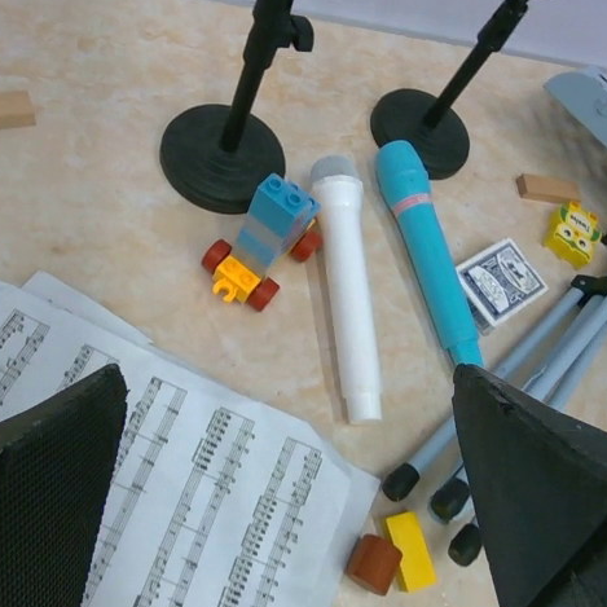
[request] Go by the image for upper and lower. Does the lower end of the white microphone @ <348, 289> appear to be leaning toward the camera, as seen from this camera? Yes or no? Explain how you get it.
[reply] Ends: lower <365, 422>; upper <332, 155>
Axis, upper to lower (right, down, forward): (0.09, 0.94, -0.33)
Result: Yes.
